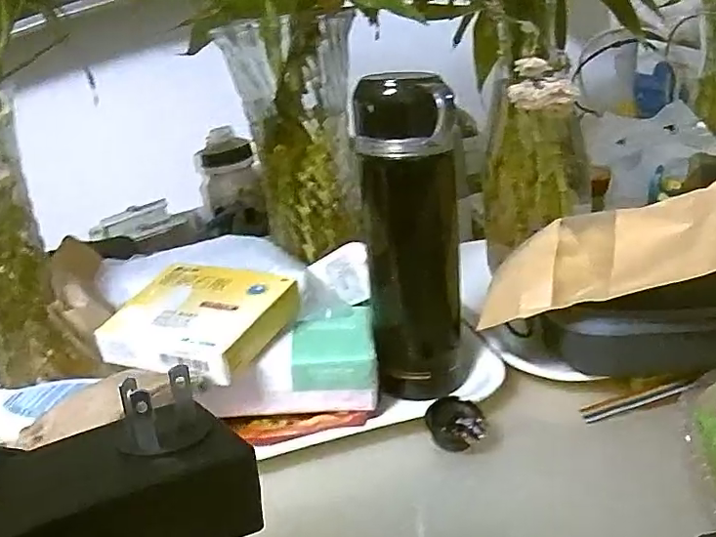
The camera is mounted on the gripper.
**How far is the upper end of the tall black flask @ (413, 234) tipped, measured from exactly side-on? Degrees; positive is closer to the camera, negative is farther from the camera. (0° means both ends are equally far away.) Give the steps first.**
Ends: upper (400, 73); lower (423, 399)
Axis, lower to upper (right, down, forward): [-0.10, -0.93, -0.36]
Result: 20

